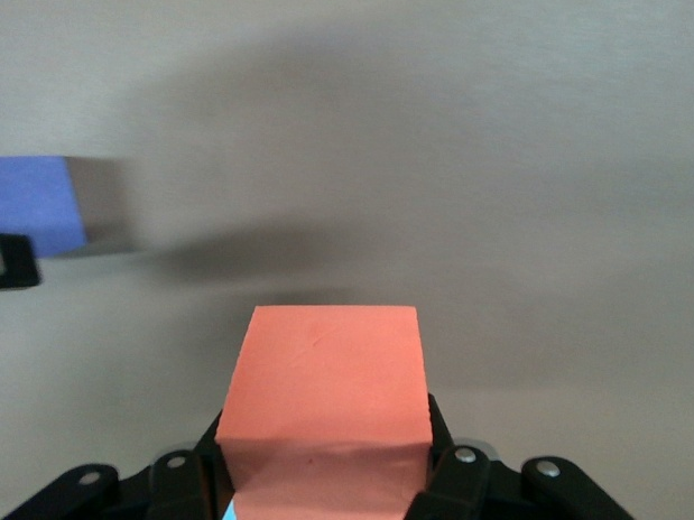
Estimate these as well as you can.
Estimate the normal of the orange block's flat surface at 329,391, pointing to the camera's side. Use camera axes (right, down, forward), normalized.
x=-0.03, y=-0.83, z=-0.56
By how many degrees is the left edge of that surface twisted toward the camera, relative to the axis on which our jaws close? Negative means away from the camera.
0
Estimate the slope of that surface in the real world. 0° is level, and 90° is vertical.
72°
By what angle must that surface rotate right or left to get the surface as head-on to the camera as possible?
Turn it 4° right
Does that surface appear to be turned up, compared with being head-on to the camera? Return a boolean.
True
